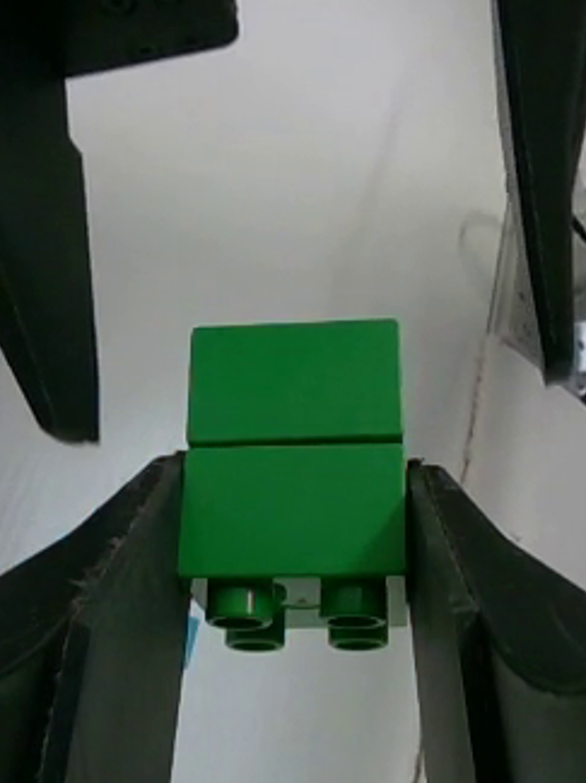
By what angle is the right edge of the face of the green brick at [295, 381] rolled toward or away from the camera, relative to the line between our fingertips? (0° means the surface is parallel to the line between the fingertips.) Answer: Toward by 5°.
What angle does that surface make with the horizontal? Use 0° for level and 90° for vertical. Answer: 46°.
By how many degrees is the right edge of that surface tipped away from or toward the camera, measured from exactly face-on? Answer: Toward by 9°.
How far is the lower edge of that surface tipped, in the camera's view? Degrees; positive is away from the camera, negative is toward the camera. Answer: -26
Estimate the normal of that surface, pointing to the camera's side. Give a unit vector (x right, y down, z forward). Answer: x=-0.14, y=-0.42, z=-0.89
